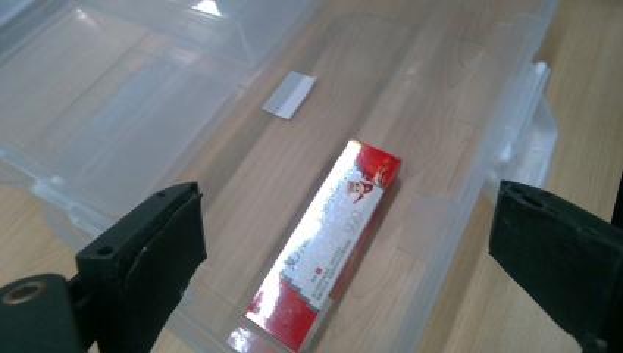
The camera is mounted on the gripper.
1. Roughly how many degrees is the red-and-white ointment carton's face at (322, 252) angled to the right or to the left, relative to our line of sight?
4° left.
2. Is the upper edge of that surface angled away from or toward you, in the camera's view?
Away.
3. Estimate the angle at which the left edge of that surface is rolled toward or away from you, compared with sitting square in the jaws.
6° away.
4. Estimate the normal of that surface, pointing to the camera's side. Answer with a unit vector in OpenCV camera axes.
(-0.10, -0.44, -0.89)
